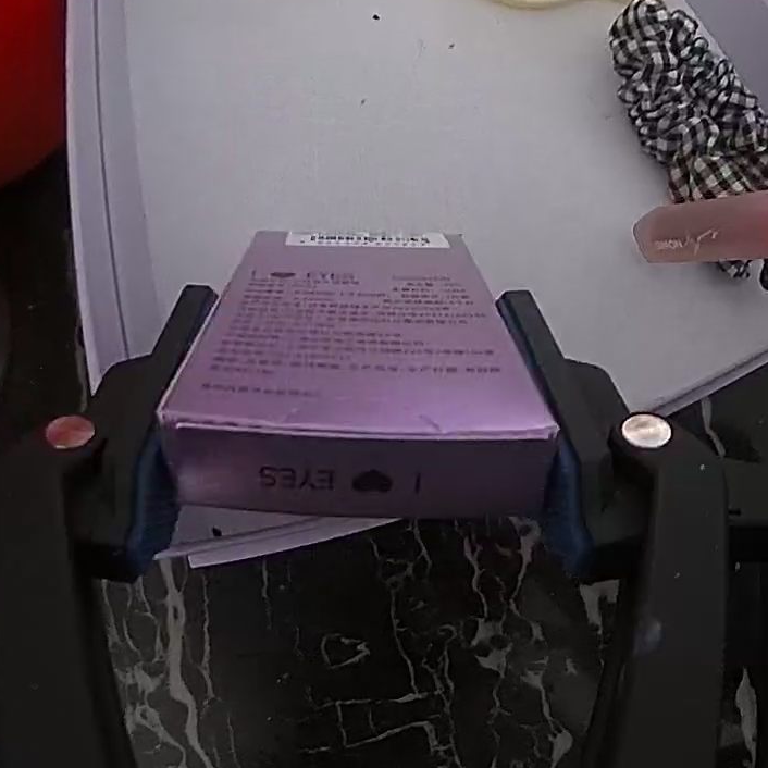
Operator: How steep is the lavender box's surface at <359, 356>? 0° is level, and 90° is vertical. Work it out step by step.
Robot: Normal (right, down, forward): [0.06, -0.86, -0.51]
Up: [0.05, -0.20, -0.98]
Result: 48°
